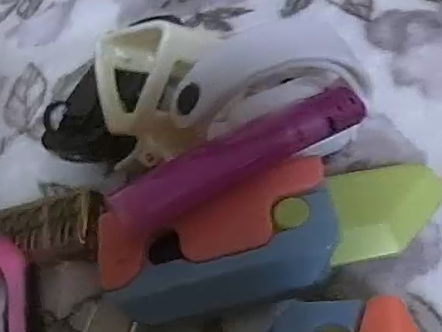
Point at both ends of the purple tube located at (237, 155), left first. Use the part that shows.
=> (118, 223) and (360, 95)
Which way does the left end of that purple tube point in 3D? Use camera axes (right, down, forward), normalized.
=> (-0.86, 0.46, -0.20)
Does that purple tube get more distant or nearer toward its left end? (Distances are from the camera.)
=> nearer
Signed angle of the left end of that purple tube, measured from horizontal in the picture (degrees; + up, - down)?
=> -28
